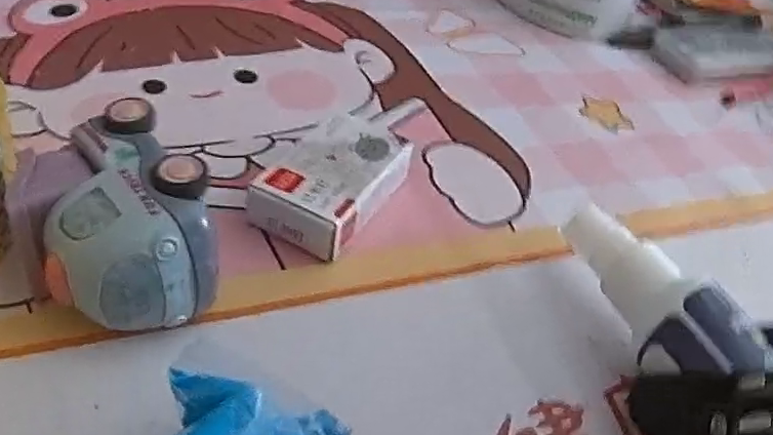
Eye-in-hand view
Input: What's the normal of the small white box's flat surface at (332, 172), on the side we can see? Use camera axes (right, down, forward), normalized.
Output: [0.18, -0.76, -0.63]
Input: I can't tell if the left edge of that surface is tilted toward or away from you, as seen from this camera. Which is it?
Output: toward
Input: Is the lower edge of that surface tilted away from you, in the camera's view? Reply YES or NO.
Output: NO
